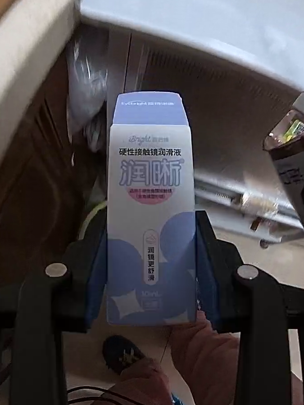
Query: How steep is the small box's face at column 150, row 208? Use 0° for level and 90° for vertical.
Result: 10°.
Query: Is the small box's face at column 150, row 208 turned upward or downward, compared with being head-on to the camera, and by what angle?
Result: 7° up.
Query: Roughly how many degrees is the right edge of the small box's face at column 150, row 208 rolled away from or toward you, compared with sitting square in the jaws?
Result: 1° toward.
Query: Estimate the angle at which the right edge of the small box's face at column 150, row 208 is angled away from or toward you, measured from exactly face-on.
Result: 1° away.
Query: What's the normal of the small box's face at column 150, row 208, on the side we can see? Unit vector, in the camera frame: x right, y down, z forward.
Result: x=0.02, y=-0.14, z=-0.99
